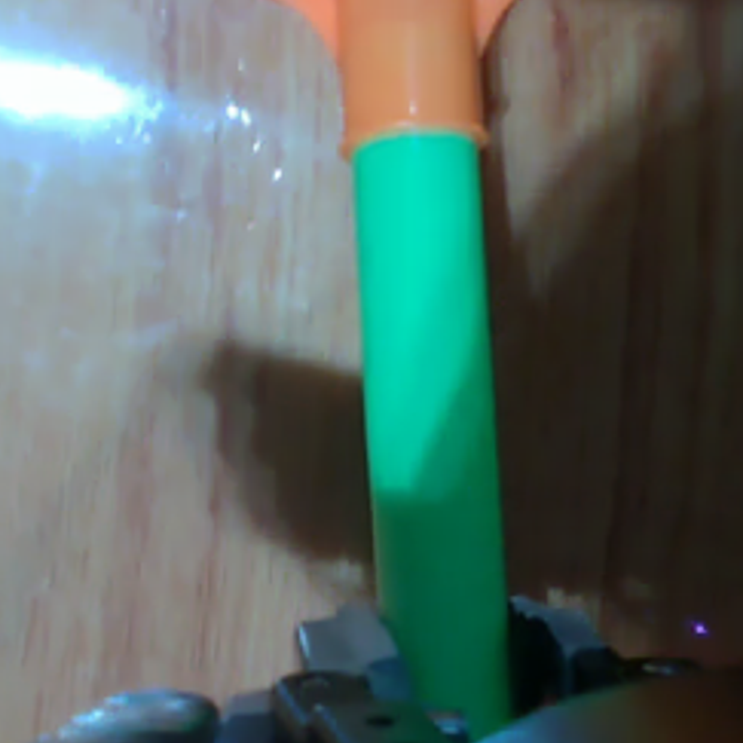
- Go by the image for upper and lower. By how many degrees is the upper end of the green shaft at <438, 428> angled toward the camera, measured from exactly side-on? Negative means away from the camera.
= -5
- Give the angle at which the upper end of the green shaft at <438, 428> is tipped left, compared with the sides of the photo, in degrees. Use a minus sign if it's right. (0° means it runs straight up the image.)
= 4
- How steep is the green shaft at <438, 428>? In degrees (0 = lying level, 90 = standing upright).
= 22°
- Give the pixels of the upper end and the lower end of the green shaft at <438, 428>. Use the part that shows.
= <418, 131> and <461, 735>
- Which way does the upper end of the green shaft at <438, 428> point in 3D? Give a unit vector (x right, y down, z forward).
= x=-0.06, y=-0.99, z=0.13
